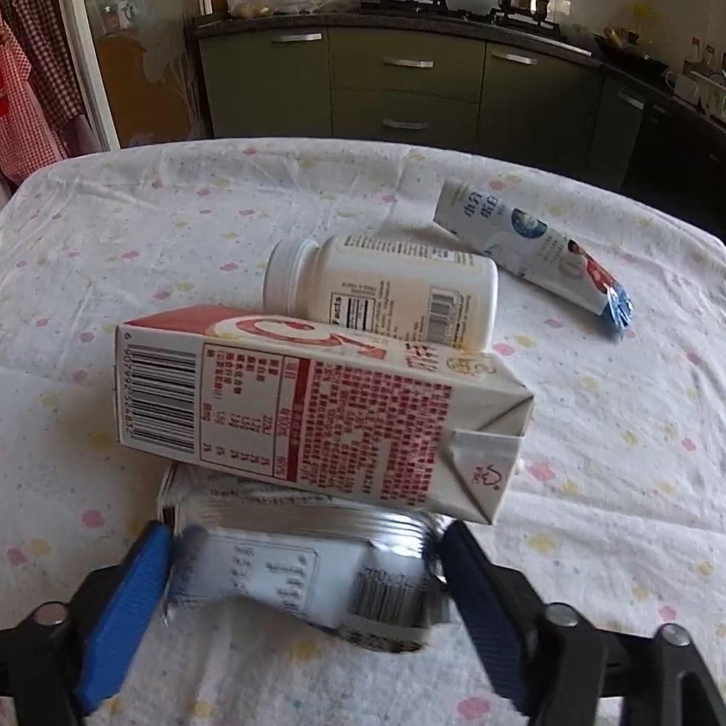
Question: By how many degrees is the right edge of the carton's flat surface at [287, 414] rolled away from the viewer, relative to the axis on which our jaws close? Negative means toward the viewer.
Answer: -16

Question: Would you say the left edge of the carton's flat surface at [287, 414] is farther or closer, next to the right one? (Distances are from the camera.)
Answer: Farther.

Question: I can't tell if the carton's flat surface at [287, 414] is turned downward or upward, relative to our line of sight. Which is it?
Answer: Down.

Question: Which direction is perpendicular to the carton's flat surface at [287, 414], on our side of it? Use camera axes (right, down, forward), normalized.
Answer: (-0.15, 0.10, -0.98)

